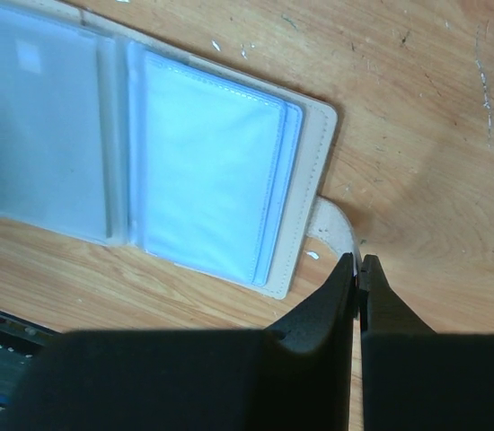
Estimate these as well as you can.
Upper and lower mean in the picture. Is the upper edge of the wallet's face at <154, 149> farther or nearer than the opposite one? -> nearer
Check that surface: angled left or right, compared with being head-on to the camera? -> left
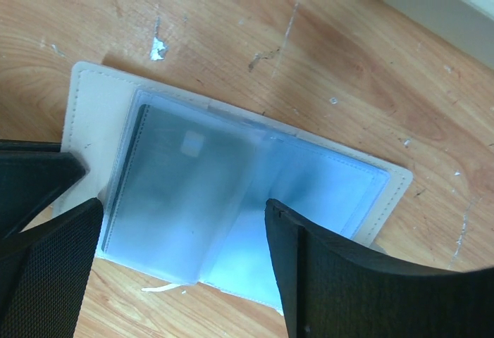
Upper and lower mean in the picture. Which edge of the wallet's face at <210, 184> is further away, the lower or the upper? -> the lower edge
